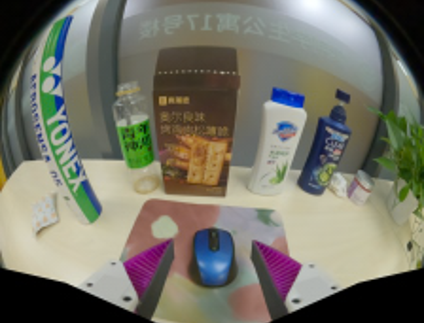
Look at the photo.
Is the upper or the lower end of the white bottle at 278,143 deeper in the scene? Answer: lower
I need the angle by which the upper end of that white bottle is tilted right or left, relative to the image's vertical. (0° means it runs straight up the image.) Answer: 15° right
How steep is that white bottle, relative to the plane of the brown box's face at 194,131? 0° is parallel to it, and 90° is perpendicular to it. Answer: 2°
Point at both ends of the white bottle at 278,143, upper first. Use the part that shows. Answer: 290,91 and 262,195
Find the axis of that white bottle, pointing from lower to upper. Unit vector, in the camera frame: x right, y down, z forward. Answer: [0.07, -0.86, -0.51]
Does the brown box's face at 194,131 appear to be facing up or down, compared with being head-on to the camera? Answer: down
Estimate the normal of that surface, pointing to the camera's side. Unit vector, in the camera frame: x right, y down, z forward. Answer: [-0.03, 0.54, -0.84]
